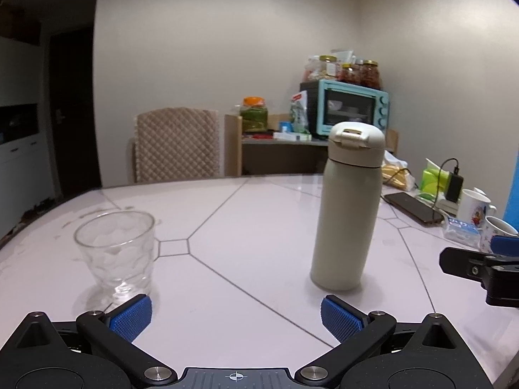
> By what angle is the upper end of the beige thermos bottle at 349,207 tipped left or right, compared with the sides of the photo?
9° right
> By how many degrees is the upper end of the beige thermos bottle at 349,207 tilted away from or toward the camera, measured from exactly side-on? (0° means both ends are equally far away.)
21° toward
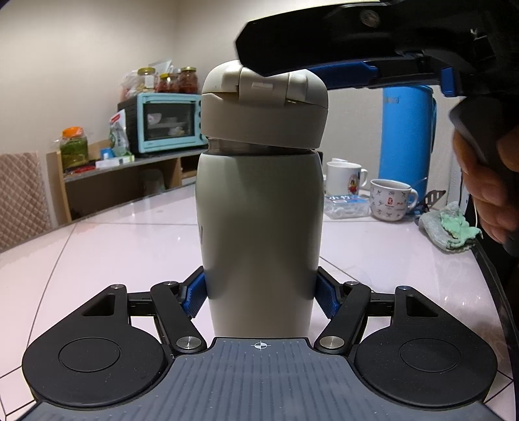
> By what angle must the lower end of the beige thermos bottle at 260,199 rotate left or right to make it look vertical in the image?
turn it 3° right
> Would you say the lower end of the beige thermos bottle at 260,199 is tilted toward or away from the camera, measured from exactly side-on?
away
